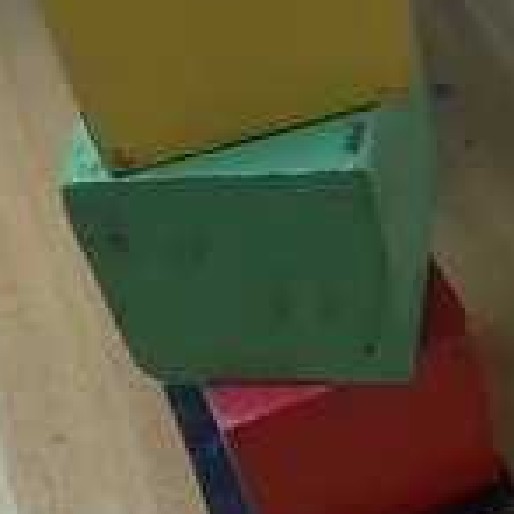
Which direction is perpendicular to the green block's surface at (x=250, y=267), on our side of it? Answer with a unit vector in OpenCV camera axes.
x=-0.11, y=0.72, z=-0.69
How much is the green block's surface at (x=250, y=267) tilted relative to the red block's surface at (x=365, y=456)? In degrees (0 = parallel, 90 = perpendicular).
25°
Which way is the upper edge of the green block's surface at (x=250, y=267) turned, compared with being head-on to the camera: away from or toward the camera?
toward
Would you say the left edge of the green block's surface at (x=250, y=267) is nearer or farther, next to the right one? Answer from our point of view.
farther
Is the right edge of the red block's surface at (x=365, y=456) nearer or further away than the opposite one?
further away
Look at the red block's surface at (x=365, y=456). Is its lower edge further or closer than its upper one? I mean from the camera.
further
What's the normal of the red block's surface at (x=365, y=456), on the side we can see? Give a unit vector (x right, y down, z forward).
x=0.28, y=0.56, z=-0.78
